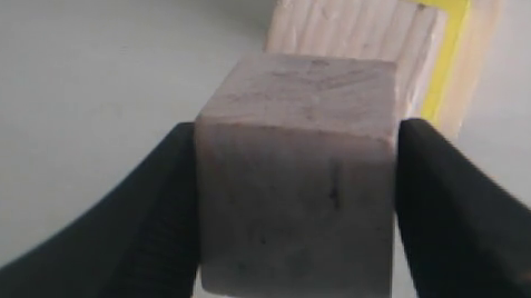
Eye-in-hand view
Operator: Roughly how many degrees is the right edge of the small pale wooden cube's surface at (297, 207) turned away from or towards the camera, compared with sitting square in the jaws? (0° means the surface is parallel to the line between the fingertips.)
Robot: 12 degrees towards the camera
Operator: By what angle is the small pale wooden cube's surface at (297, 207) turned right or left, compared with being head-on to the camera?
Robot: 13 degrees left
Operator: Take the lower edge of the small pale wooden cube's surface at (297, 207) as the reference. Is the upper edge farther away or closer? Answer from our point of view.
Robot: Closer
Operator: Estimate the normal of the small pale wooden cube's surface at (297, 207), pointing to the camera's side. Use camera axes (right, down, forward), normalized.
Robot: (-0.24, 0.43, -0.87)
